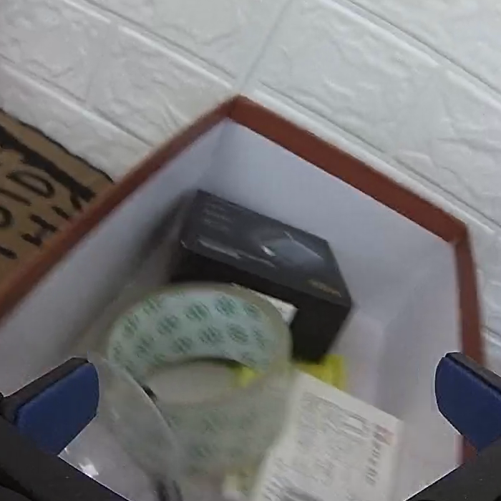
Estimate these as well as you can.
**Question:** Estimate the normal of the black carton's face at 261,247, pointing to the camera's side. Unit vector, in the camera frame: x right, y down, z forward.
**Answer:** (0.39, -0.85, -0.36)

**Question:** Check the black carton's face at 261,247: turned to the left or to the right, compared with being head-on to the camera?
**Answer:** to the right

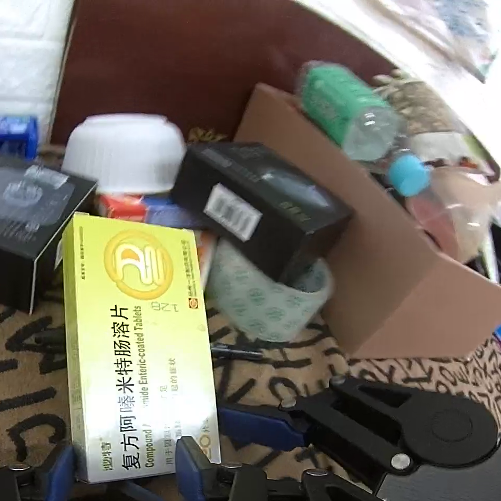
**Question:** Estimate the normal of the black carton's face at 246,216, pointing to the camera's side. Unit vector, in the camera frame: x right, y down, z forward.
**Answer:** (-0.50, 0.22, -0.84)

